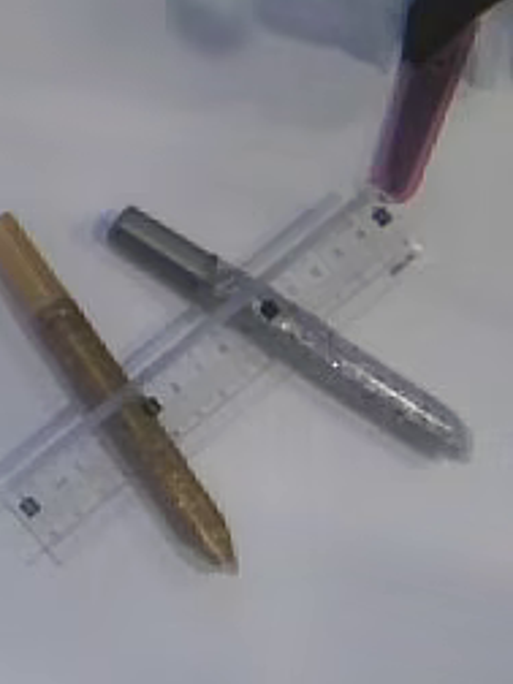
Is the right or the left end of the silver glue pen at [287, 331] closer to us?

the left end

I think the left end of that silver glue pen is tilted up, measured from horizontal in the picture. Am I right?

yes

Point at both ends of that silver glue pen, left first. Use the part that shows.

[118, 217] and [468, 453]

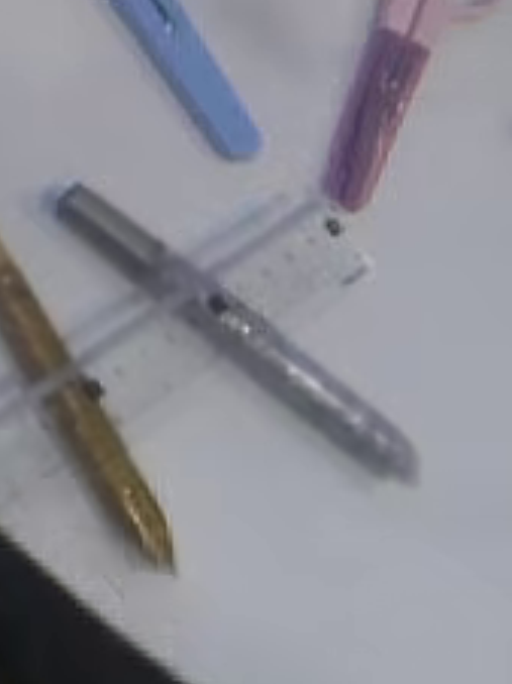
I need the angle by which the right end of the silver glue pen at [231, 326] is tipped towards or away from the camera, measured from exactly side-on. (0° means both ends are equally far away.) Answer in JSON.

{"direction": "away", "degrees": 13}

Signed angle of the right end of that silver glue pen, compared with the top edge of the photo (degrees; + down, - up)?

39

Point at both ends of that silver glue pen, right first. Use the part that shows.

[417, 476] and [64, 192]

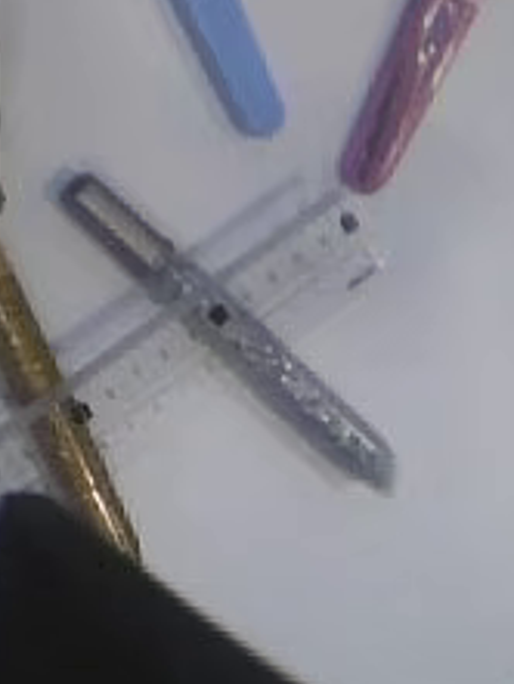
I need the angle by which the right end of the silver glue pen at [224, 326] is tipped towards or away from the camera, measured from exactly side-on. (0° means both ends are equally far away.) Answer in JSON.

{"direction": "away", "degrees": 25}

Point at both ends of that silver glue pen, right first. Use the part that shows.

[391, 484] and [71, 183]

